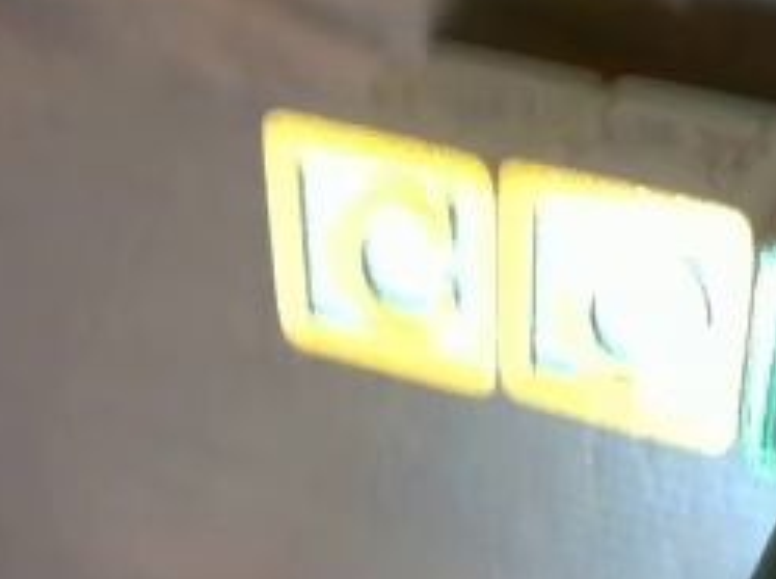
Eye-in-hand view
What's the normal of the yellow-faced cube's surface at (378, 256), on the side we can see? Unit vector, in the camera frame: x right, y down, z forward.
x=-0.57, y=0.43, z=-0.70
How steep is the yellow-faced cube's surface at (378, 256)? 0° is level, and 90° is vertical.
1°.
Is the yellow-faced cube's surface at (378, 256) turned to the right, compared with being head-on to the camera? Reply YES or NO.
NO
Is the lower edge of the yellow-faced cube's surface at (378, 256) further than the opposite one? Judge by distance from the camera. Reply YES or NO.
YES
